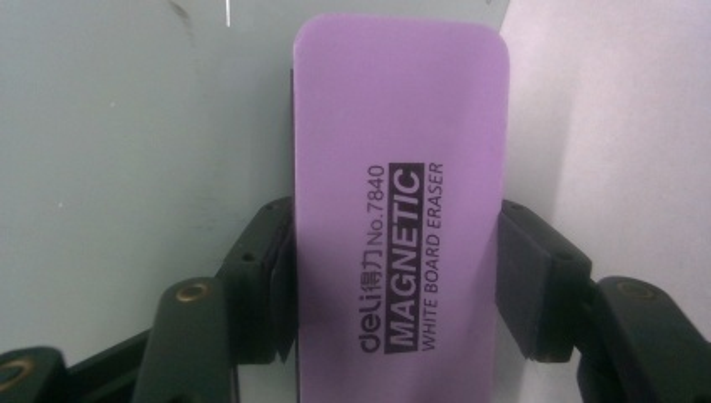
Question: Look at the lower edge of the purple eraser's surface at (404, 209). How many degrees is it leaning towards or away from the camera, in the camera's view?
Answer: 5° away from the camera

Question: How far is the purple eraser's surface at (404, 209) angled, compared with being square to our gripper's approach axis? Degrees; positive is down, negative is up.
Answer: -14

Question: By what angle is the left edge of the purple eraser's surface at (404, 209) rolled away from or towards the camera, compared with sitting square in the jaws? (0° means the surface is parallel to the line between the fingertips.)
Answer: 6° towards the camera

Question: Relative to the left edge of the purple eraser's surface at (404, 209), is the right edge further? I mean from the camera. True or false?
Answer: True

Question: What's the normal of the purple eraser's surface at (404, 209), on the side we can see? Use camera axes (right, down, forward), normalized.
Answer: [0.11, 0.06, -0.99]

